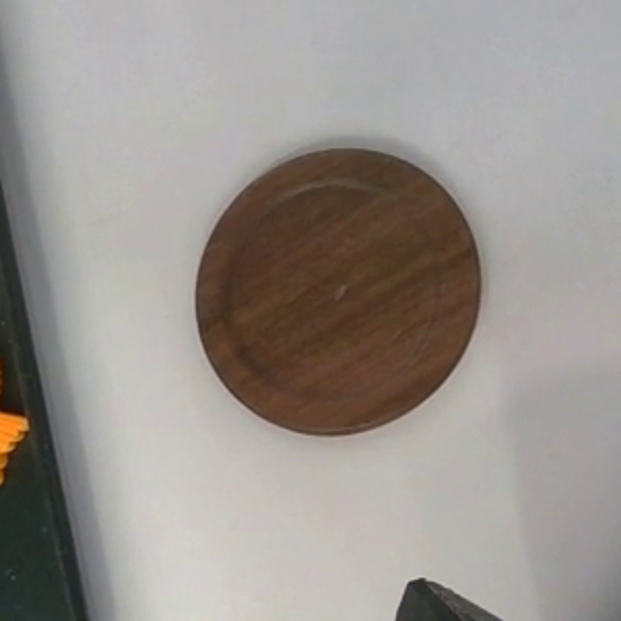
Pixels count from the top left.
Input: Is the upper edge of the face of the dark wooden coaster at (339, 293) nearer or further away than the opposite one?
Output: Further away
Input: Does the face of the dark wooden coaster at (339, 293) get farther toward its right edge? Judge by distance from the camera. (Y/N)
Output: N
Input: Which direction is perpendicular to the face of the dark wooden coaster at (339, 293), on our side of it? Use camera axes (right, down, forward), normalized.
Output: x=-0.19, y=-0.14, z=-0.97
